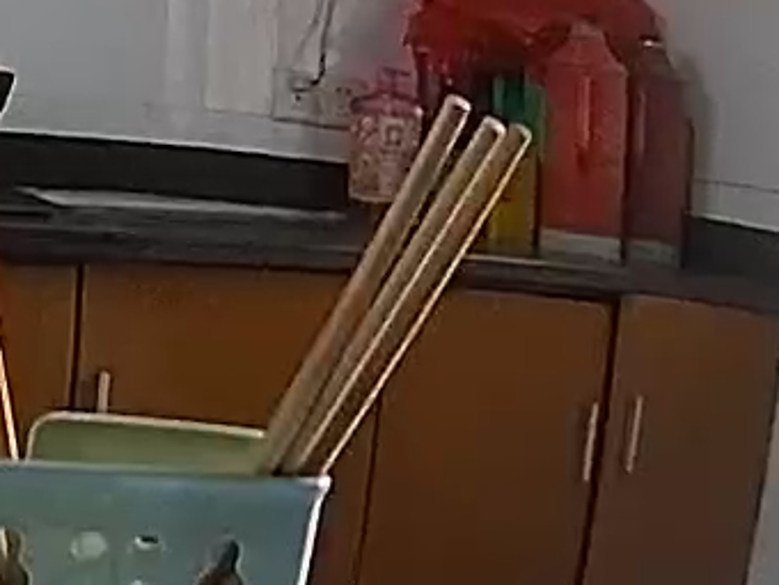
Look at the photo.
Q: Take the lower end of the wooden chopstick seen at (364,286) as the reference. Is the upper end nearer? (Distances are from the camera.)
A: Yes.
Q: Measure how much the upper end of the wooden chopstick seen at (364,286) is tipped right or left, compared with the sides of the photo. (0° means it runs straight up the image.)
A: 29 degrees right.
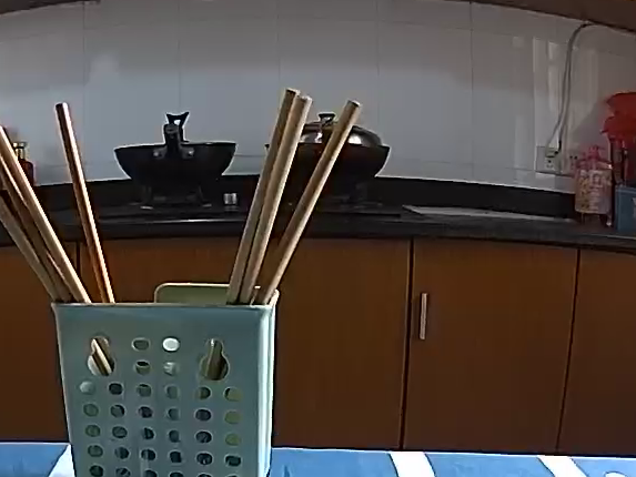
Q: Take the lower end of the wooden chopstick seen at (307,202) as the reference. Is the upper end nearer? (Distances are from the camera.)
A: Yes.
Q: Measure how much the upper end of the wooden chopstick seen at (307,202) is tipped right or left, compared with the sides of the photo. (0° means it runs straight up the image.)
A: 24 degrees right.
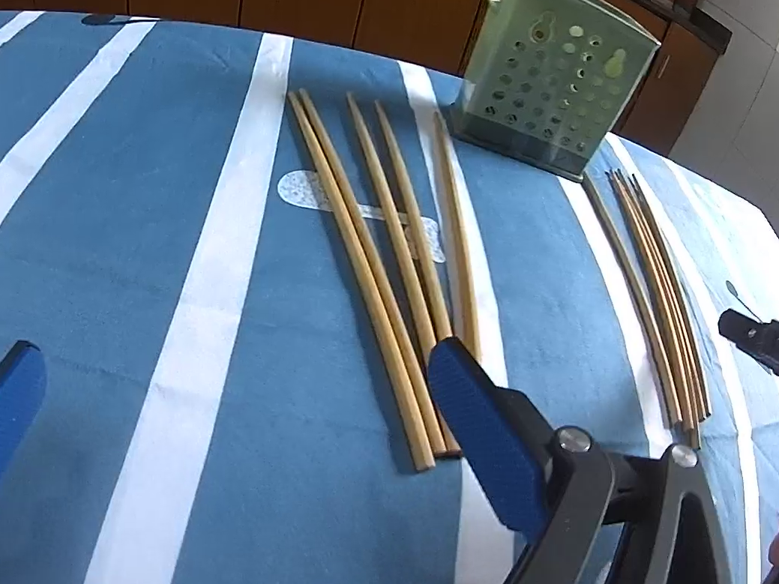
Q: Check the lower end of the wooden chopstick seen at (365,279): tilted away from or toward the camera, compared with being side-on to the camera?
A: Toward.
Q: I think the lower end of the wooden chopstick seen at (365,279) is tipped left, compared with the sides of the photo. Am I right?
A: No.
